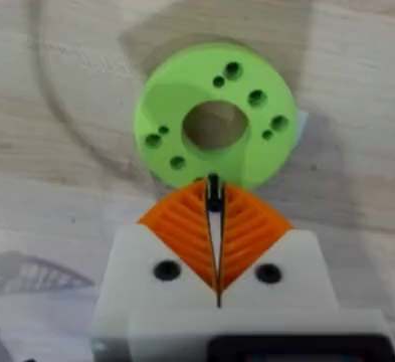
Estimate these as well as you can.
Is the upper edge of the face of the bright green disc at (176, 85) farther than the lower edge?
No.
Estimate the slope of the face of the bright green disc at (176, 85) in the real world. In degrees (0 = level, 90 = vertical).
1°.
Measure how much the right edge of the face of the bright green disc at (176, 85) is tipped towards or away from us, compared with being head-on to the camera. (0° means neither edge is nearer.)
5° towards.
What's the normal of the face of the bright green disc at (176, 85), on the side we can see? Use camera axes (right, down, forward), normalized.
x=-0.03, y=0.53, z=-0.85
